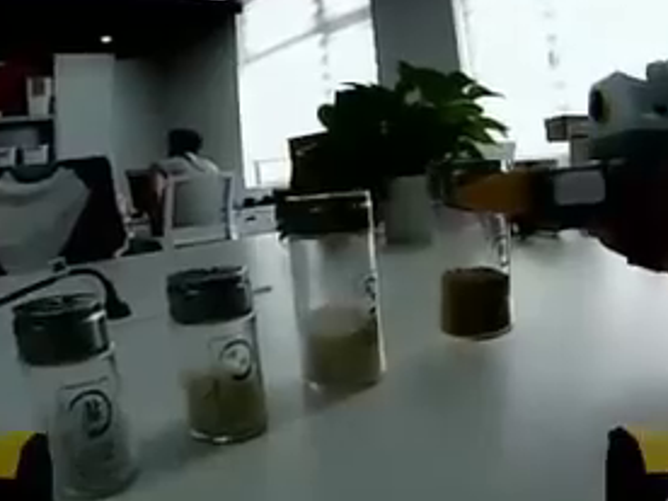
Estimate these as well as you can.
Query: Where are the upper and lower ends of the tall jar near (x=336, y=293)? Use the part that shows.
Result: (x=324, y=193) and (x=347, y=392)
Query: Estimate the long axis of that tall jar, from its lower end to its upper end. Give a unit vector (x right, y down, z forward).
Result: [-0.11, -0.98, -0.14]
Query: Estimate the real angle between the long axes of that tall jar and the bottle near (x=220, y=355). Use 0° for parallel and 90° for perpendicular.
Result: 3 degrees
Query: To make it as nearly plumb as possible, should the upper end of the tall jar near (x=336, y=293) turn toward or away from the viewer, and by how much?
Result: turn it away from the viewer by 1 degree
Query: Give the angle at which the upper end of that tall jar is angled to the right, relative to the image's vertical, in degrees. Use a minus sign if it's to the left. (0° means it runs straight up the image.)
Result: -7
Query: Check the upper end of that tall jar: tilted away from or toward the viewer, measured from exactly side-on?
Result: toward
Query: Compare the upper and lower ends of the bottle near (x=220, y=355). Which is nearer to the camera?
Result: upper
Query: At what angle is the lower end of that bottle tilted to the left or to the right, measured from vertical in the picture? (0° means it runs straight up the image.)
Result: right by 9 degrees
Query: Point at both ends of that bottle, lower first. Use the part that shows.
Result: (x=236, y=442) and (x=206, y=267)
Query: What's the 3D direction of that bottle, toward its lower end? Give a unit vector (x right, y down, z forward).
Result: [0.12, 0.99, 0.09]
